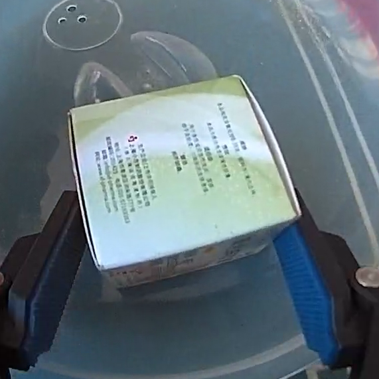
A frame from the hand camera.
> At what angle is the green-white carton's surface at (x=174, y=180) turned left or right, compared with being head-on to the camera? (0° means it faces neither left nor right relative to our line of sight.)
0°
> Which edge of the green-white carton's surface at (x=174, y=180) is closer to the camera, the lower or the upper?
lower
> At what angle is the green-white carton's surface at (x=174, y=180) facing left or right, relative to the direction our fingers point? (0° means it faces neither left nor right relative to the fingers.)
0°
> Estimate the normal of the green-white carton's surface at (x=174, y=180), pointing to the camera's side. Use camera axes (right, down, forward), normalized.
x=0.03, y=-0.28, z=-0.96
